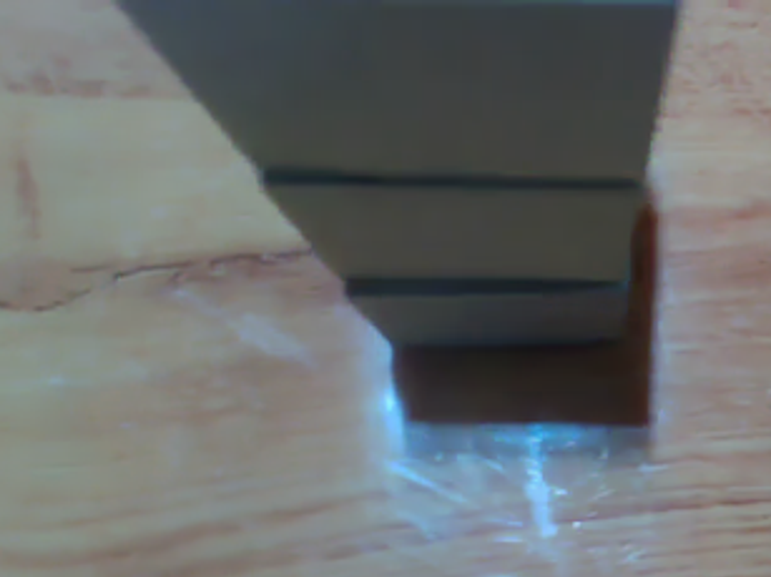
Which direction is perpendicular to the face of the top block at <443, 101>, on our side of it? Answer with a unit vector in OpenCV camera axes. x=-0.04, y=0.97, z=-0.23
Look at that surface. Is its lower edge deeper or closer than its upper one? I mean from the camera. Deeper.
